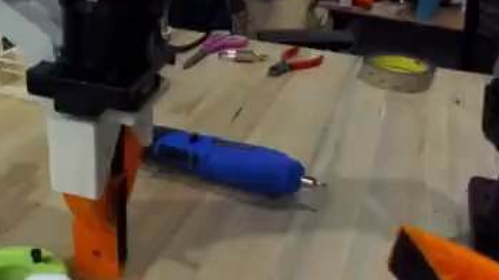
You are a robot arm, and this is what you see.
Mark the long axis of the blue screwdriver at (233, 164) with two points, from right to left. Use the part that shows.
(324, 187) and (147, 143)

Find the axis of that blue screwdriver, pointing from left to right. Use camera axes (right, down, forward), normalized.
(0.94, 0.22, -0.27)

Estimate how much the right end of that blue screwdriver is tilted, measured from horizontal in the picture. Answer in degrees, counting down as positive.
14

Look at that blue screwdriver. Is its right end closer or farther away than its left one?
Closer

